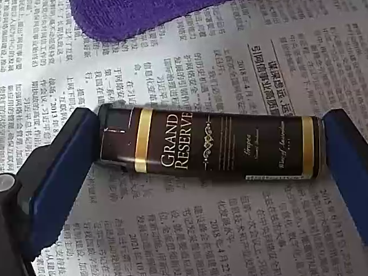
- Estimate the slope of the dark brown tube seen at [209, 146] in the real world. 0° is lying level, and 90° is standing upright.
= 1 degree.
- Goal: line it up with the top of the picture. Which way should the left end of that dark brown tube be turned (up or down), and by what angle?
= Turn it down by 5 degrees.
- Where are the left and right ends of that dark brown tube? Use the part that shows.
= [96, 131] and [323, 152]
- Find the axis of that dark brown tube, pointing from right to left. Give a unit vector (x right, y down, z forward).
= x=-0.99, y=-0.11, z=0.08
